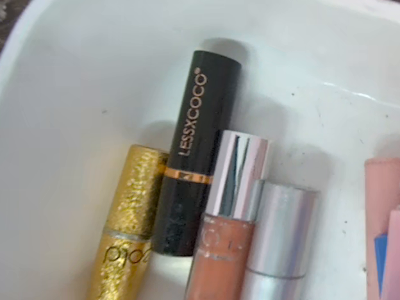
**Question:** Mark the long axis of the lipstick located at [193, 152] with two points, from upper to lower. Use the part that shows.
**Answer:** [220, 54] and [165, 255]

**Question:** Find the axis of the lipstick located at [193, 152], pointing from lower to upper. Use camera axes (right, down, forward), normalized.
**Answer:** [0.25, -0.97, -0.02]

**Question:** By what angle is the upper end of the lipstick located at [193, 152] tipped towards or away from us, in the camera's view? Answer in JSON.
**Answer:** {"direction": "towards", "degrees": 2}

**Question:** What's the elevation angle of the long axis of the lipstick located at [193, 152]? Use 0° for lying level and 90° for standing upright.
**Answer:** 0 degrees

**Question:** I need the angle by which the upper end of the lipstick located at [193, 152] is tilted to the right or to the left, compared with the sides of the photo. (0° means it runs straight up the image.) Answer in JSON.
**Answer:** {"direction": "right", "degrees": 15}

